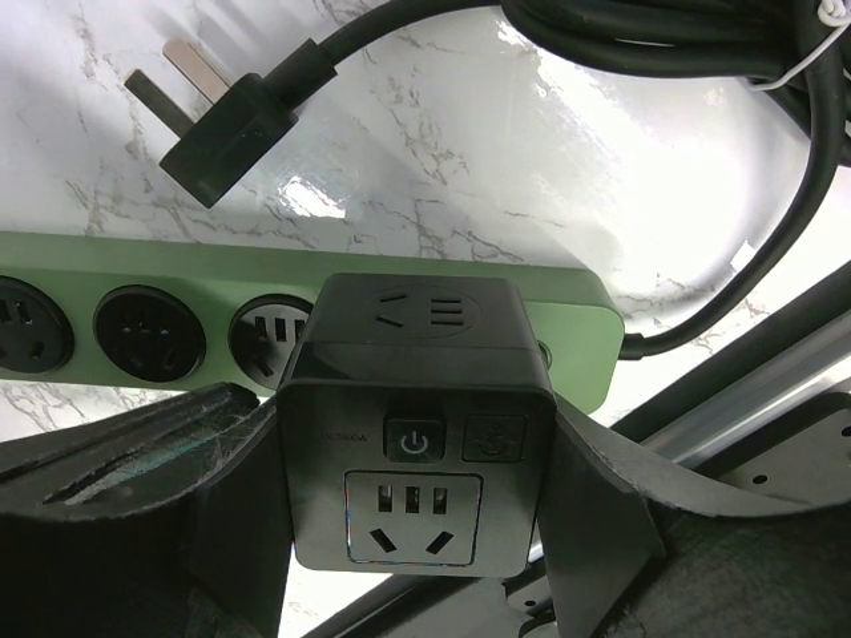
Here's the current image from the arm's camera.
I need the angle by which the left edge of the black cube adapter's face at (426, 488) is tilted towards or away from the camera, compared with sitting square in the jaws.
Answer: 0°
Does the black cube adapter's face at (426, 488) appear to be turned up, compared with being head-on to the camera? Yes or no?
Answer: No
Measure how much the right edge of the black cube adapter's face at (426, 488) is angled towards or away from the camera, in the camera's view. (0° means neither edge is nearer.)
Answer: 1° away
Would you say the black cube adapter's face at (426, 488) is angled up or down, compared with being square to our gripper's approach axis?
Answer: Up
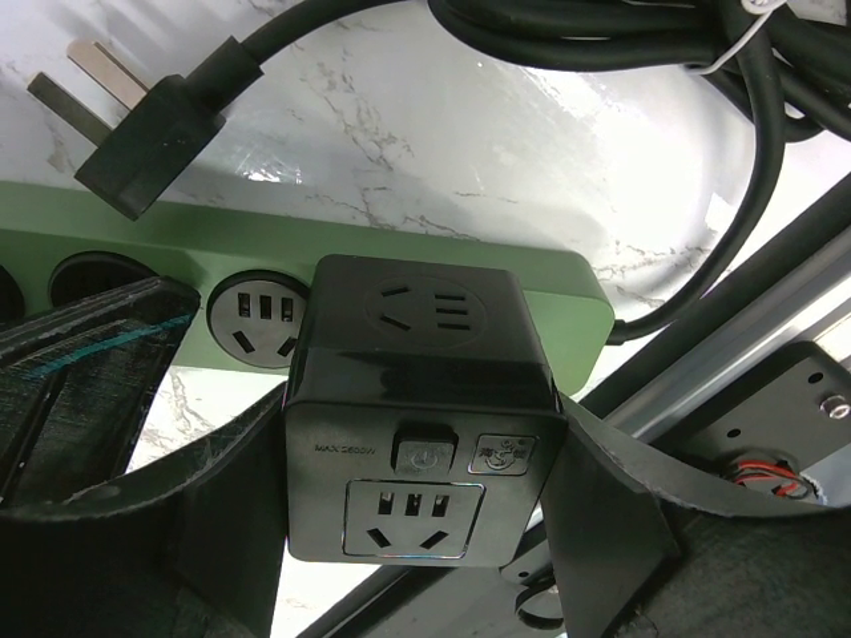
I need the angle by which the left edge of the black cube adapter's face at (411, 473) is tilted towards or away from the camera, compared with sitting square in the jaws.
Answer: 2° towards
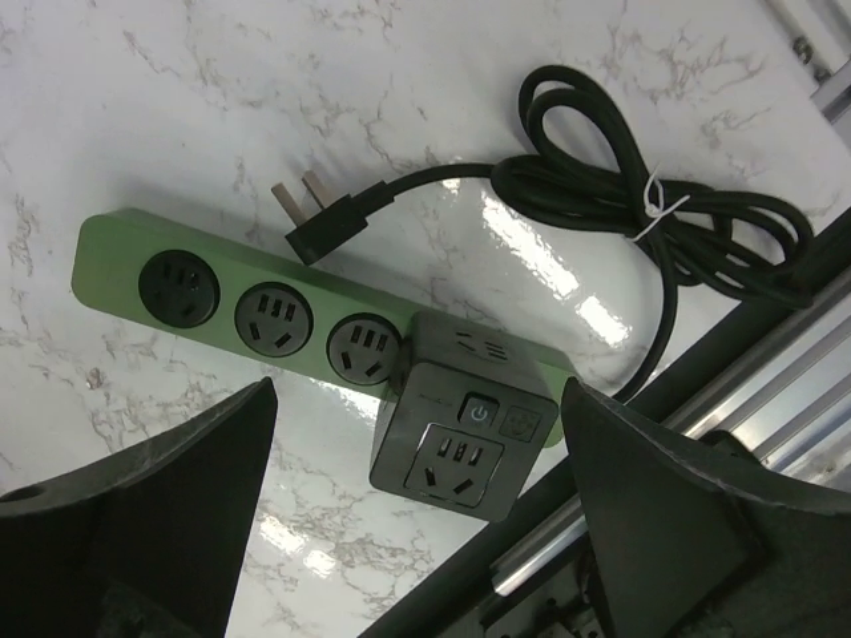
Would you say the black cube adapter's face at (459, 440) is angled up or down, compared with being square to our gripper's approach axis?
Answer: Up
